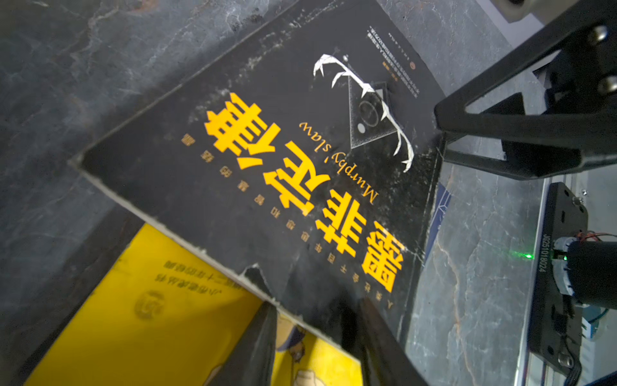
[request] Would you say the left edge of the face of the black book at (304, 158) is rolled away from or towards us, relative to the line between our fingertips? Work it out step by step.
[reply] Normal (right, down, forward): x=0.47, y=-0.28, z=-0.84
Line between the fingertips: x=1.00, y=0.00, z=-0.01
Result: Towards us
